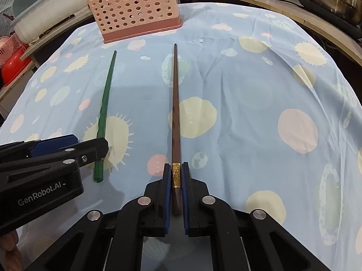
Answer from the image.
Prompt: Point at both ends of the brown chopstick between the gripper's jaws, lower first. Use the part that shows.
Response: 177,215 and 175,43

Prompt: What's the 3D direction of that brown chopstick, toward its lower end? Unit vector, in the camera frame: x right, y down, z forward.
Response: x=0.03, y=0.83, z=-0.56

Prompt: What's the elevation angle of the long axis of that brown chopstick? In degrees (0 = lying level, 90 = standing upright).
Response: 3°

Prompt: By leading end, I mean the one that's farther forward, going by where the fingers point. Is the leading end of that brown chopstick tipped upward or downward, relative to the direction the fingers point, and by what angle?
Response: up by 39°

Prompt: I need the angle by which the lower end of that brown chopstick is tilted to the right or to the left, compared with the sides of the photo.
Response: right by 1°

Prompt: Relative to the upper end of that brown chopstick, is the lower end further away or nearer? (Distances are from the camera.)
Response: nearer

